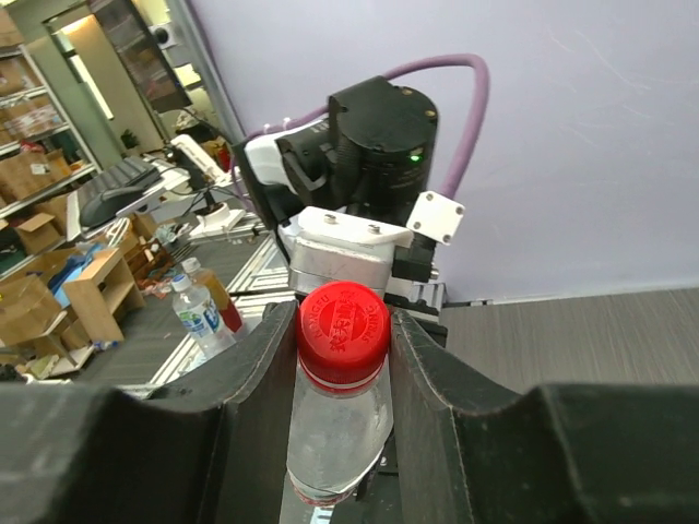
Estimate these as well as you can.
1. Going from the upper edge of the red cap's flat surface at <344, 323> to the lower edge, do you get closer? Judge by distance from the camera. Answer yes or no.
yes
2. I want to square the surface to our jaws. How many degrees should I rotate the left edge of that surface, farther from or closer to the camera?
turn it 2° farther from the camera
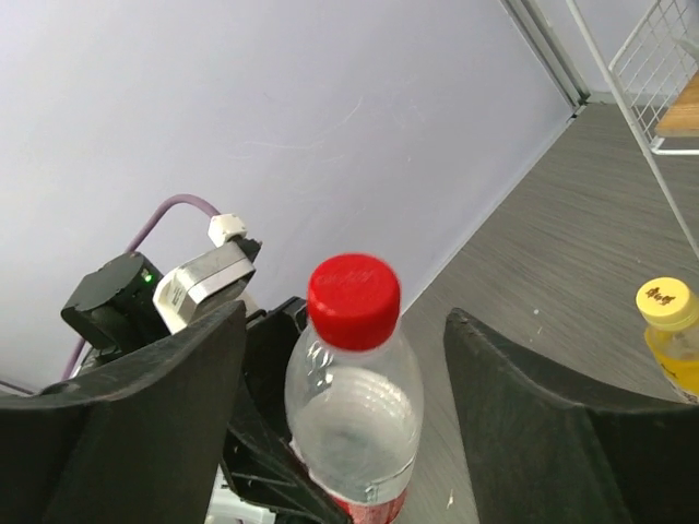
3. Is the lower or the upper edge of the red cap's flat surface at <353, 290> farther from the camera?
upper
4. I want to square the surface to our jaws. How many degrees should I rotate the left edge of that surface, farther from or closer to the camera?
turn it 4° closer to the camera
